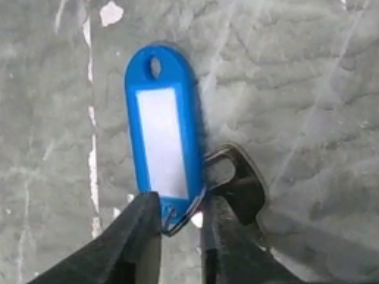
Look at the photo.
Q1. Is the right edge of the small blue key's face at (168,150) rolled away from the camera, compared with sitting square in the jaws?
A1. no

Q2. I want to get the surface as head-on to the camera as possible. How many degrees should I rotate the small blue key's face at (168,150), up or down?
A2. turn it 17° up

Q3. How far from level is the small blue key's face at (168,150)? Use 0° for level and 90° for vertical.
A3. 2°

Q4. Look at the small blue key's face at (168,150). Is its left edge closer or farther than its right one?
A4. farther

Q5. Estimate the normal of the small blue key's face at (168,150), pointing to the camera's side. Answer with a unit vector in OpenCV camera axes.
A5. (-0.54, 0.23, -0.81)

